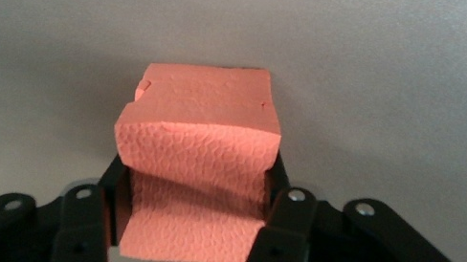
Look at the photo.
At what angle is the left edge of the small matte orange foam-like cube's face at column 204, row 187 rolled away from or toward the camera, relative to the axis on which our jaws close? away by 1 degree
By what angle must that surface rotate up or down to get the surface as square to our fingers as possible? turn it up by 9 degrees
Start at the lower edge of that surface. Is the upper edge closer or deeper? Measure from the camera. closer
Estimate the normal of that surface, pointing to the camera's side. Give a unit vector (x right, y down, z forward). (0.00, 0.48, -0.88)
